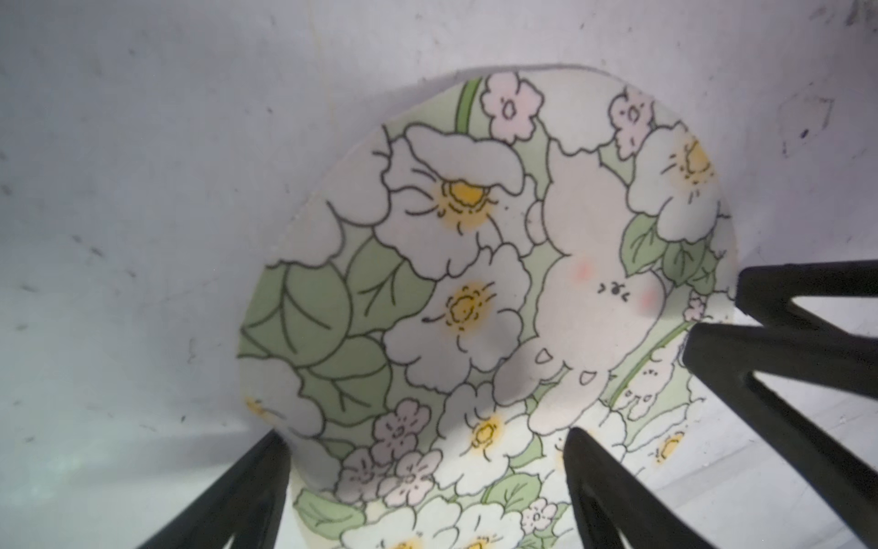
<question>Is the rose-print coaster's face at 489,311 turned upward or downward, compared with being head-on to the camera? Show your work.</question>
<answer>Normal (right, down, forward): (0.27, 0.29, -0.92)
Result: Downward.</answer>
